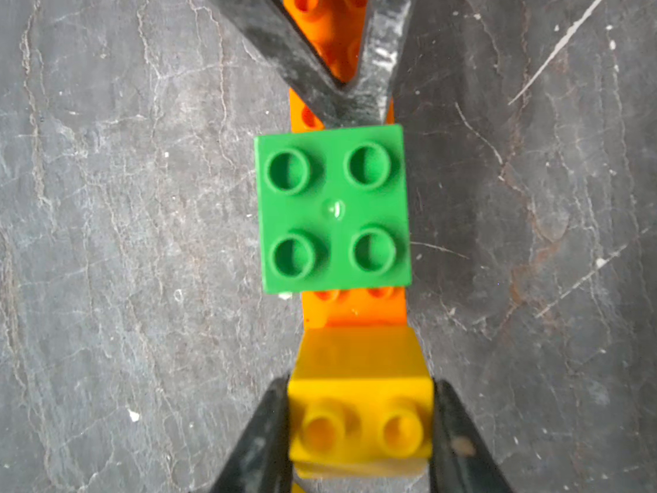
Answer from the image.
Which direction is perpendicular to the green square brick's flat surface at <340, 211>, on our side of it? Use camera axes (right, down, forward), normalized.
x=-0.08, y=0.17, z=-0.98
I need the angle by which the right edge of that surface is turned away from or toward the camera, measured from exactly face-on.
3° toward
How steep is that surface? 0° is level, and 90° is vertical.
3°
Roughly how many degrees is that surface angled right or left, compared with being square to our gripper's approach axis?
2° right
